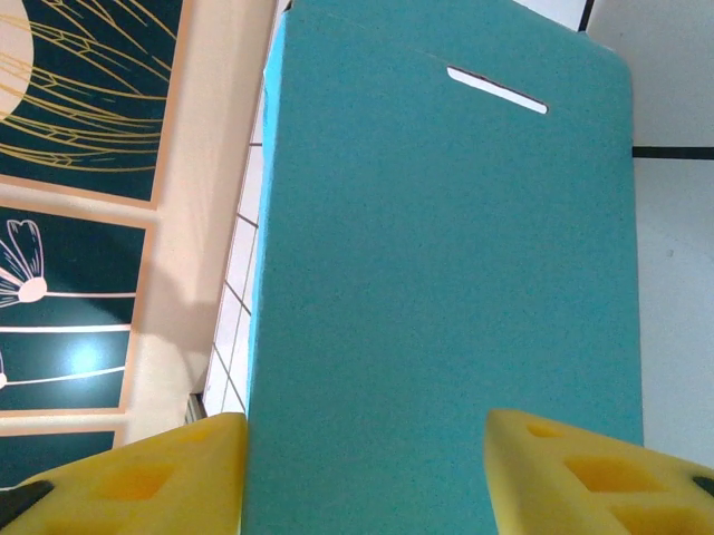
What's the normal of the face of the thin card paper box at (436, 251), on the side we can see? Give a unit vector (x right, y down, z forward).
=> x=0.48, y=-0.10, z=-0.87
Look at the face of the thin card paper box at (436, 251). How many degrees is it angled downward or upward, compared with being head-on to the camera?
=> Up by 10 degrees.
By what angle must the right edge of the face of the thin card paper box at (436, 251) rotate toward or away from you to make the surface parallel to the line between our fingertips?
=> Turn it toward me by 30 degrees.
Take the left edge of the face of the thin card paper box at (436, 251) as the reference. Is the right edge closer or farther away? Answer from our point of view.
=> Farther away.
